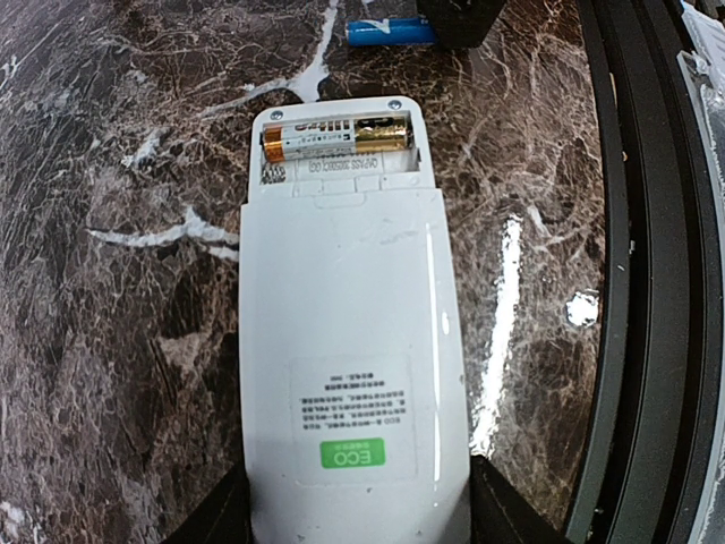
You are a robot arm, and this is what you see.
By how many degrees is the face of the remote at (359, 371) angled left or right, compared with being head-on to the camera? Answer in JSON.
{"direction": "left", "degrees": 3}
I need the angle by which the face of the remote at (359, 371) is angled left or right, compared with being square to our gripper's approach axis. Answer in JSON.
{"direction": "left", "degrees": 3}
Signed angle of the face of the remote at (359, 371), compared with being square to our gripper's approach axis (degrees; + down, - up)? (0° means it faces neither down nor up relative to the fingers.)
-40
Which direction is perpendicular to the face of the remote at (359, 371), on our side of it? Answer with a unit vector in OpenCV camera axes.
x=-0.04, y=-0.27, z=-0.96
